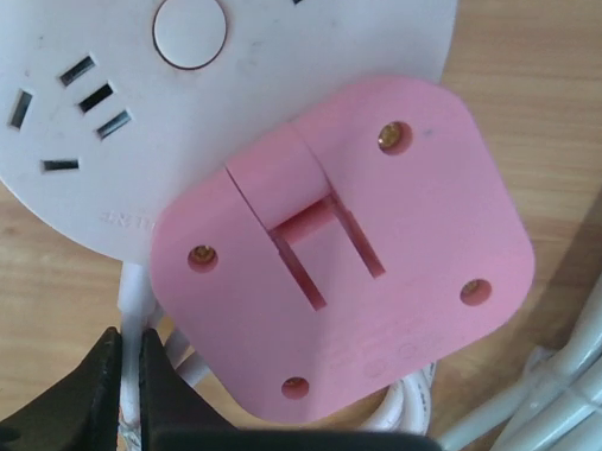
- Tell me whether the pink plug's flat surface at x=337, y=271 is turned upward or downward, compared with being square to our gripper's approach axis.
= up
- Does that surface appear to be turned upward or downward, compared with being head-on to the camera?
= down
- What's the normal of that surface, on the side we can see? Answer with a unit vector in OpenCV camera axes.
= (0.20, 0.31, -0.93)
